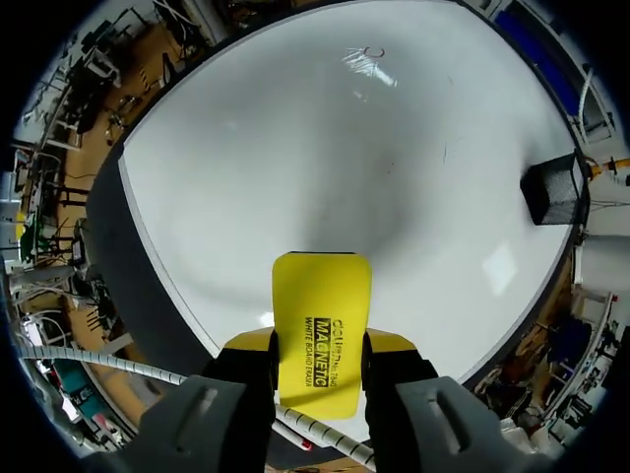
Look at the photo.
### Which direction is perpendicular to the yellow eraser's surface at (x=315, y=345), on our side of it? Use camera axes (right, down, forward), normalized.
x=-0.06, y=-0.09, z=-0.99

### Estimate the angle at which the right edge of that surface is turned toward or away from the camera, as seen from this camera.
4 degrees toward.

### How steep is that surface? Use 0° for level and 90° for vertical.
5 degrees.

